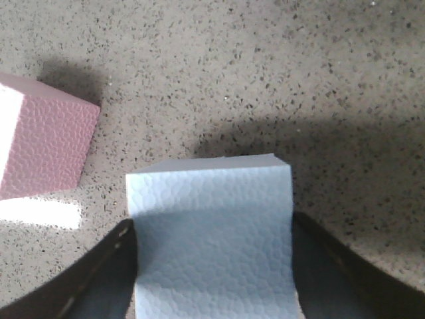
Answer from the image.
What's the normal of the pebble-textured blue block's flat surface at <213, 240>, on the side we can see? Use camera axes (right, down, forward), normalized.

x=-0.03, y=0.07, z=-1.00

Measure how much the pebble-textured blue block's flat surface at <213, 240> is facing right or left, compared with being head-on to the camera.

2° left

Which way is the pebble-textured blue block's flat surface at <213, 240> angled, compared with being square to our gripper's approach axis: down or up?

Up

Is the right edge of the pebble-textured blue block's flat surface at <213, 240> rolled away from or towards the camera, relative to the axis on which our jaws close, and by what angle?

1° towards the camera

